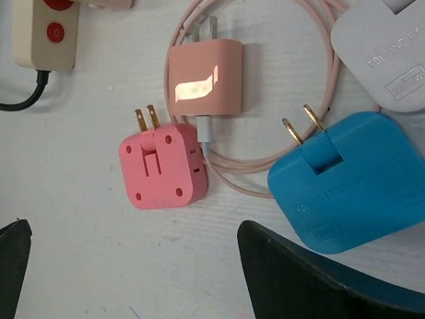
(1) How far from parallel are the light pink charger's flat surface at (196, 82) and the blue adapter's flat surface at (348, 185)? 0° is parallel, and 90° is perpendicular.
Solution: 5 degrees
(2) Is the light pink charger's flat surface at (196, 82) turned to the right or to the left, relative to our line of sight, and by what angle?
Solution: 33 degrees left
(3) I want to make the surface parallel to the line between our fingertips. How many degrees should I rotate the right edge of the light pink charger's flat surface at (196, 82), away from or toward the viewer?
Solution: turn it 42 degrees away from the viewer
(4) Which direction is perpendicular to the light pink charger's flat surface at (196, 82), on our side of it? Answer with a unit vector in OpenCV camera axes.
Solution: x=-0.51, y=0.12, z=-0.85
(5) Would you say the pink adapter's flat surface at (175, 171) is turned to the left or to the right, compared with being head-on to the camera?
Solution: left
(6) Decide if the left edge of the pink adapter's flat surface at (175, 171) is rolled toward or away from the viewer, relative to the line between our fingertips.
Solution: away
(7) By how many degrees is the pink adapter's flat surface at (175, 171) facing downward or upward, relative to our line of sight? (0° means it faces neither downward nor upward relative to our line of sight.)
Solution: 11 degrees down
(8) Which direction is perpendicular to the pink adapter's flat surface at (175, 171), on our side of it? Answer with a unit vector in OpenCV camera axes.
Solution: x=-0.55, y=0.13, z=-0.83
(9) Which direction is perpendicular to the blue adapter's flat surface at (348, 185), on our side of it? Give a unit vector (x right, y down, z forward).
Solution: x=-0.43, y=0.14, z=-0.89
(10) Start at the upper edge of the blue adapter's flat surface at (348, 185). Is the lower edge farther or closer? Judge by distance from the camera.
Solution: farther
